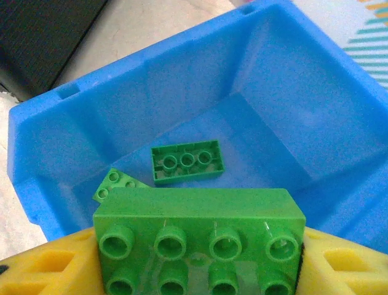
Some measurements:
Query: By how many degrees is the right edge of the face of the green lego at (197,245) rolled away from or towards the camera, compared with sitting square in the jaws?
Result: 0 deg
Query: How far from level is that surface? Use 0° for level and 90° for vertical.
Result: 36 deg
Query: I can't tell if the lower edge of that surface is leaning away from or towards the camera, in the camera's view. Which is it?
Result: Away
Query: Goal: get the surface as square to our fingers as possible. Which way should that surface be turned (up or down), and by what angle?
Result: Turn it 13 deg down
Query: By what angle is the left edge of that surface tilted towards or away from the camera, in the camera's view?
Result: 0 deg
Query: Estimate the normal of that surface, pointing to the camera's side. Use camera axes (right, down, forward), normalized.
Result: [-0.02, 0.23, -0.97]
